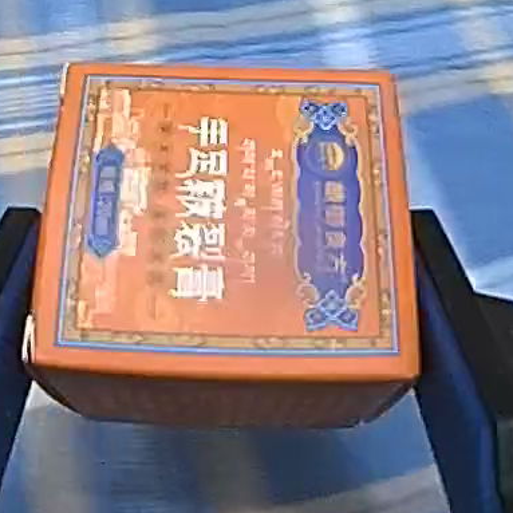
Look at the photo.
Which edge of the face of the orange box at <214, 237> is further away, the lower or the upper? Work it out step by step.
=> Normal (right, down, forward): (0.07, -0.31, -0.95)
Result: The upper edge.
